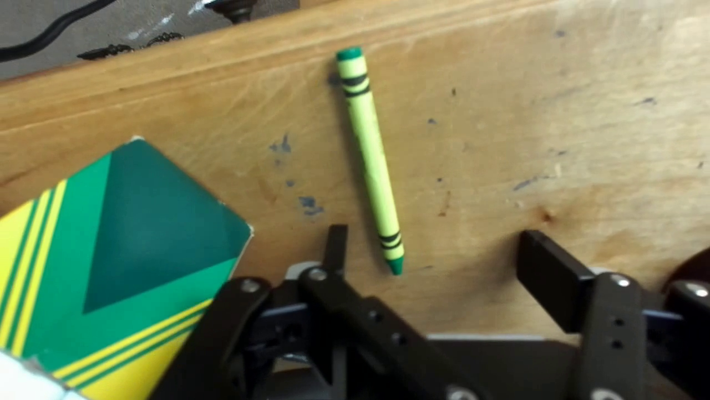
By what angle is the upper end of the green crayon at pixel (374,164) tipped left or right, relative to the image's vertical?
13° left

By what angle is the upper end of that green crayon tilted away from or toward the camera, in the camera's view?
23° toward

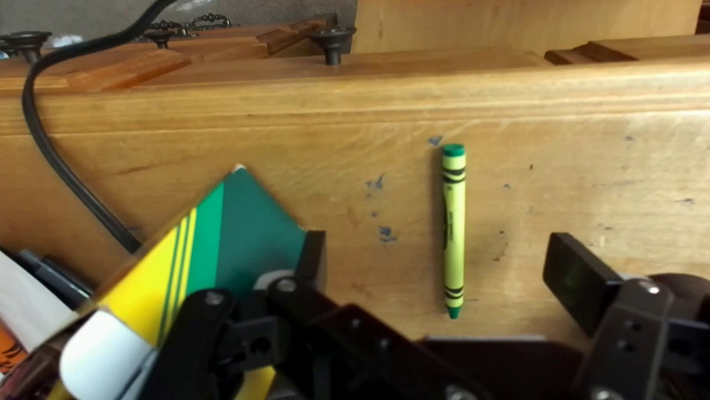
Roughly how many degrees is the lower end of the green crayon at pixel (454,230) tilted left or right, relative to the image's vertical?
0°

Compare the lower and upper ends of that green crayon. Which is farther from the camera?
lower

